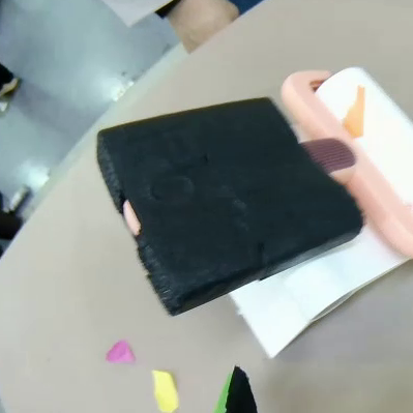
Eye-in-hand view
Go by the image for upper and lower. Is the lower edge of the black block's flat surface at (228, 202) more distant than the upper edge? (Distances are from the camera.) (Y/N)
N

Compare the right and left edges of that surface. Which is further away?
Right

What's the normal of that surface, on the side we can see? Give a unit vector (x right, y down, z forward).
x=0.13, y=-0.56, z=-0.82

